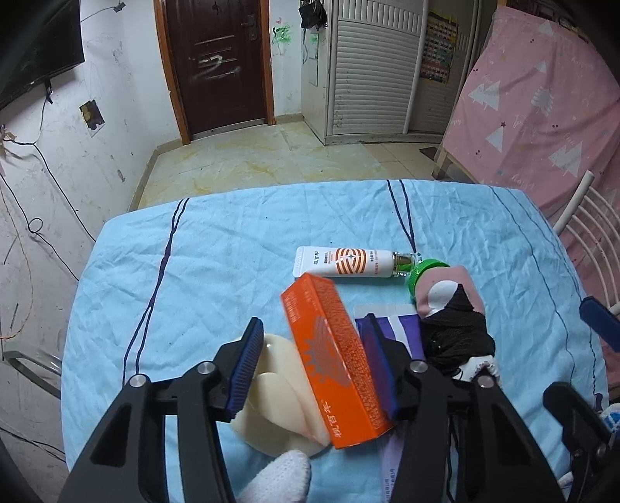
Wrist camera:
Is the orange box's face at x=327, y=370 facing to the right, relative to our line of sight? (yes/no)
No
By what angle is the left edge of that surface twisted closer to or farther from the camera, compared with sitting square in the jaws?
40° farther from the camera
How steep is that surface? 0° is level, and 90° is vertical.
41°
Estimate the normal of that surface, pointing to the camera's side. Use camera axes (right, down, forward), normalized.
[-0.63, -0.35, -0.69]
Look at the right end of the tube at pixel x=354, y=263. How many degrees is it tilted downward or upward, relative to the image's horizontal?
2° downward
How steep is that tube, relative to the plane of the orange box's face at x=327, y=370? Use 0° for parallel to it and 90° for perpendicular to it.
30°
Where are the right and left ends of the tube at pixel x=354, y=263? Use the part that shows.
x=414, y=265 and x=293, y=261
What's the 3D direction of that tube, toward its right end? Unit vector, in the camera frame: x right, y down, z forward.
[0.98, 0.03, -0.20]
